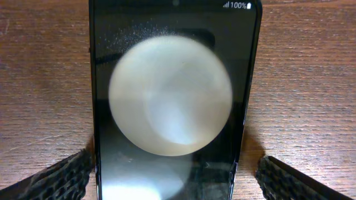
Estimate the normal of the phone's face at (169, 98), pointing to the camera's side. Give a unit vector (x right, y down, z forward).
x=0.01, y=0.21, z=-0.98
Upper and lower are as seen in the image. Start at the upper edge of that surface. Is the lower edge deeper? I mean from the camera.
Yes
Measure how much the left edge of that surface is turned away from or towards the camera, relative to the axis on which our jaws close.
Towards by 1 deg
